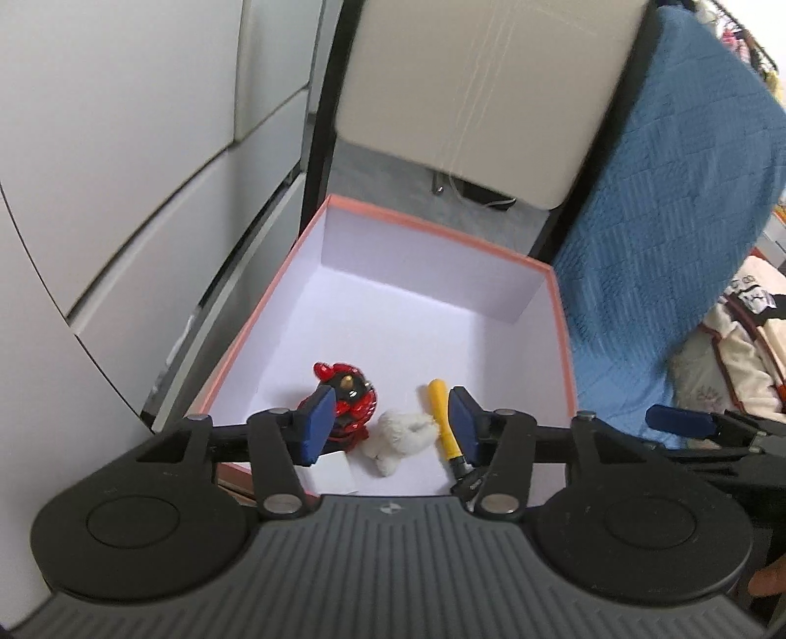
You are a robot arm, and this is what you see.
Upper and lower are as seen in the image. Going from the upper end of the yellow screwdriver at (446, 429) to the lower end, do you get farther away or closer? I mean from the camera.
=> Closer.
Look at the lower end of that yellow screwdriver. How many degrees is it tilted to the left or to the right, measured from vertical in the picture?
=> 16° to the right.
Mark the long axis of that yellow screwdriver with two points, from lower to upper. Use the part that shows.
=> (459, 479) and (432, 380)
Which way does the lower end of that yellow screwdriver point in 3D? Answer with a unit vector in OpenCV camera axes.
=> (0.21, 0.82, -0.54)
